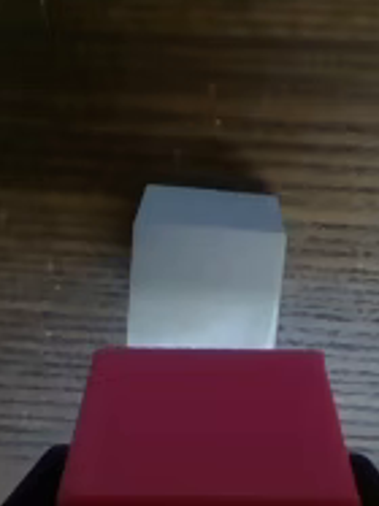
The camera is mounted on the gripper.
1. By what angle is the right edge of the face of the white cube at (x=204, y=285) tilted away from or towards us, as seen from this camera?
0°
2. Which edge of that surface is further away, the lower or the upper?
Lower
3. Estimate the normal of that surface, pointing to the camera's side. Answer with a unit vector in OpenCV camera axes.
x=-0.02, y=0.16, z=-0.99
